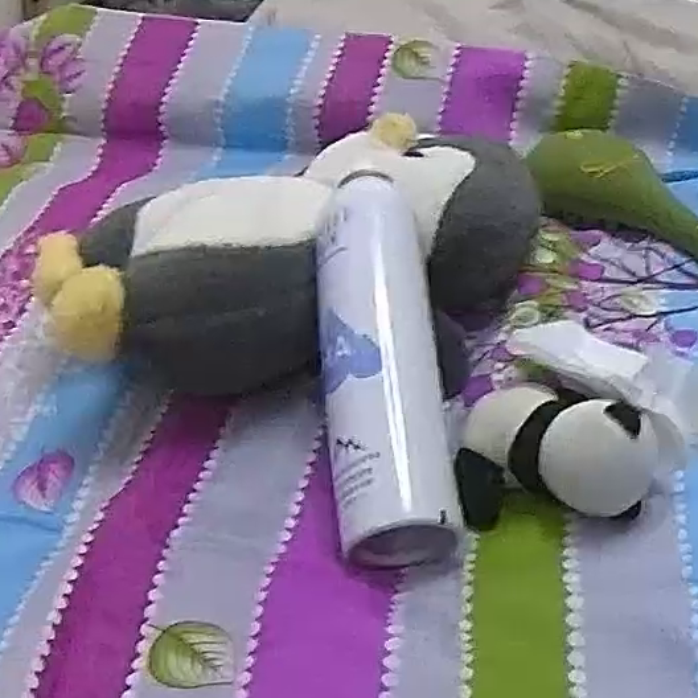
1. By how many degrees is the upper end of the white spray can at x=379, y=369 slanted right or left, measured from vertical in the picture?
4 degrees left
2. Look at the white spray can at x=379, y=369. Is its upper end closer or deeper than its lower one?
Deeper
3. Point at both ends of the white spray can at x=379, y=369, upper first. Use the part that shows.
x=369, y=171 and x=400, y=567
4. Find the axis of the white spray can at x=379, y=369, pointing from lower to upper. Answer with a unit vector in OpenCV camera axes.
x=-0.06, y=-0.84, z=0.55
